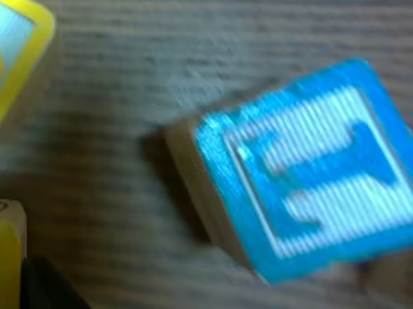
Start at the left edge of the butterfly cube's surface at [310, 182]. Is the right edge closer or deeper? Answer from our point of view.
Deeper.
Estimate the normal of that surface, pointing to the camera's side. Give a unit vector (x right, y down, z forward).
x=0.20, y=0.04, z=-0.98
